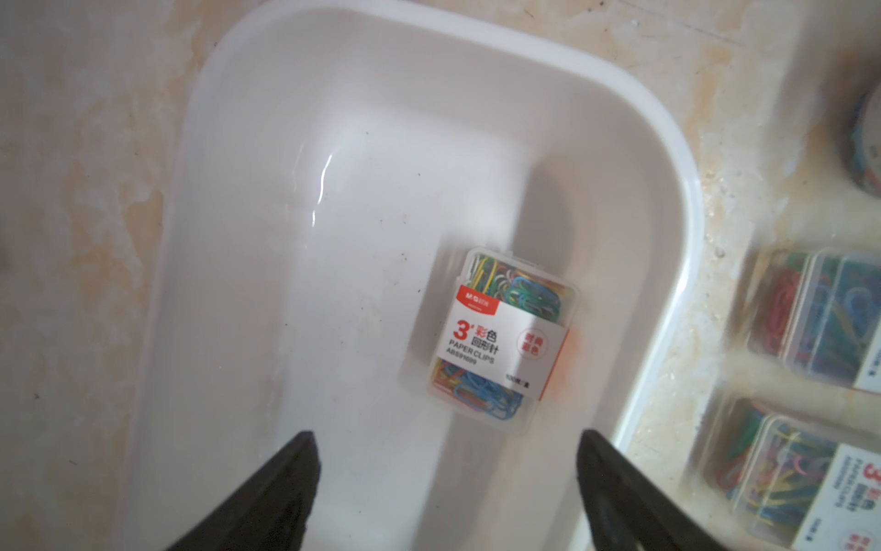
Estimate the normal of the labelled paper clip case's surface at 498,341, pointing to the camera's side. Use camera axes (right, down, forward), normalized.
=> x=-0.12, y=0.14, z=-0.98
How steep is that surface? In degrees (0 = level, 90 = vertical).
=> 3 degrees
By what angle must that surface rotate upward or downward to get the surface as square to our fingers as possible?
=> turn it downward by 19 degrees
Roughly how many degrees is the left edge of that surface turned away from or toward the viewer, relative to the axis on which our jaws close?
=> away from the viewer by 6 degrees
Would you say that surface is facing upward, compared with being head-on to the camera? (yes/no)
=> no
